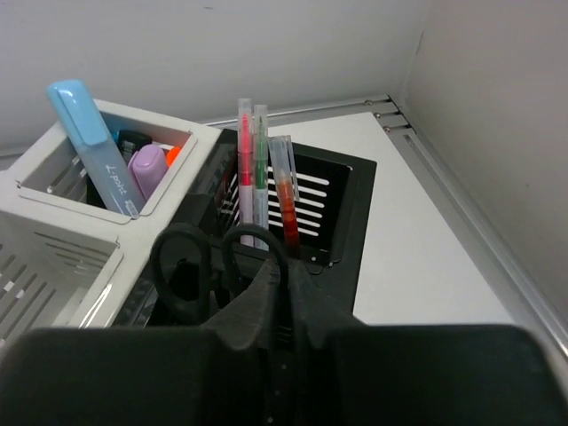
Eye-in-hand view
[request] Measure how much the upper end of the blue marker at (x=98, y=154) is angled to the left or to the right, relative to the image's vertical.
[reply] 26° left
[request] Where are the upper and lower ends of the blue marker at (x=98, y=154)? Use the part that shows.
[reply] (x=63, y=80) and (x=130, y=218)
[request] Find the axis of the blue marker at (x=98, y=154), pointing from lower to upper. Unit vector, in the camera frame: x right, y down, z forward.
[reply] x=-0.37, y=-0.91, z=-0.16
